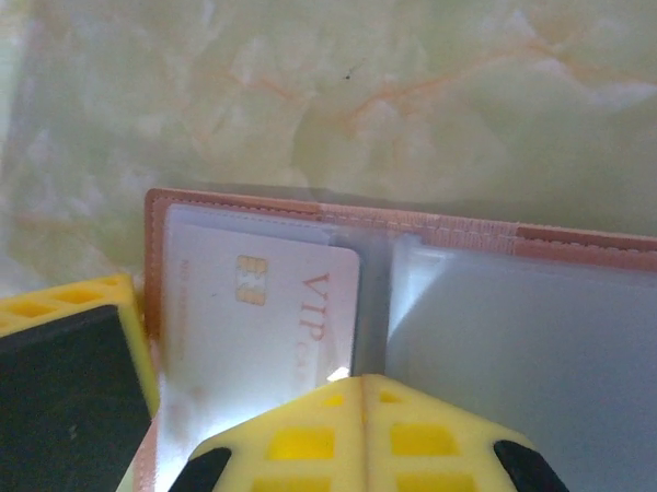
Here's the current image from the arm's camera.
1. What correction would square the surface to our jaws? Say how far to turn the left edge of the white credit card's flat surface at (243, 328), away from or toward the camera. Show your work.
Normal (right, down, forward): [-0.48, 0.10, -0.87]
Line between the fingertips: [1.00, -0.02, -0.07]
Result: turn it toward the camera by 25 degrees
